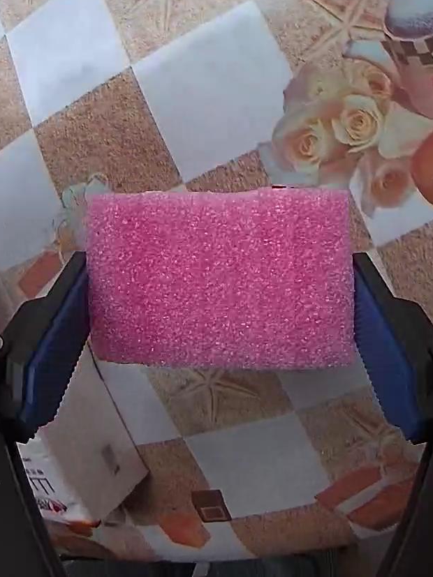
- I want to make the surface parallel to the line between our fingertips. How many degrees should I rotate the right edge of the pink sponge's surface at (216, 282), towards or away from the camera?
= Turn it 7 degrees away from the camera.
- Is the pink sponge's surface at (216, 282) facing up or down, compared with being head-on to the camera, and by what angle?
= 7 degrees down.
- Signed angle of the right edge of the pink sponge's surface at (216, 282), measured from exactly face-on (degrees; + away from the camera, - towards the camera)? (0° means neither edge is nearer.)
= -7
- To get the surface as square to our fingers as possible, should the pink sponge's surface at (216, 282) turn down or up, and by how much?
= Turn it 26 degrees down.
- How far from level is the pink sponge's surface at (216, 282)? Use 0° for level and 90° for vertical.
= 12 degrees.
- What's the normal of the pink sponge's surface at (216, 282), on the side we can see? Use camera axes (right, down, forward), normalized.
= (-0.13, 0.14, -0.98)
